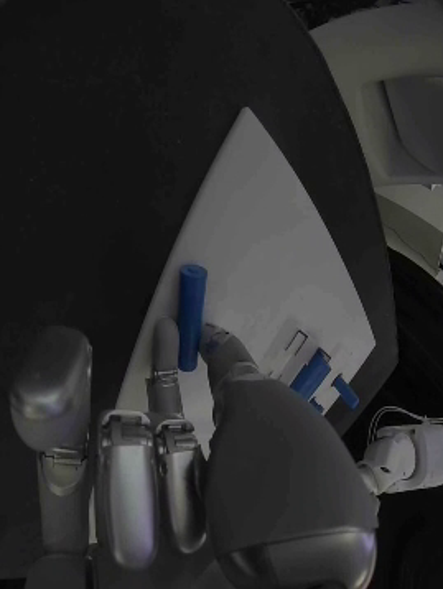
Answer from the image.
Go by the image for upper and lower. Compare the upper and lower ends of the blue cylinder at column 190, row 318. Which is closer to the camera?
Upper.

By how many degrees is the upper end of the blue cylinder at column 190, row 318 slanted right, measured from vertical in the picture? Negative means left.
4

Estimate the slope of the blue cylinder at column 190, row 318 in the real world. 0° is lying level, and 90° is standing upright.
2 degrees.

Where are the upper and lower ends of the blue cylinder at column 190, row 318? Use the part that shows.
column 194, row 265 and column 186, row 371

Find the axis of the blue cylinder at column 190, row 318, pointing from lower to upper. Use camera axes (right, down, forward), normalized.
x=0.16, y=-0.88, z=-0.45

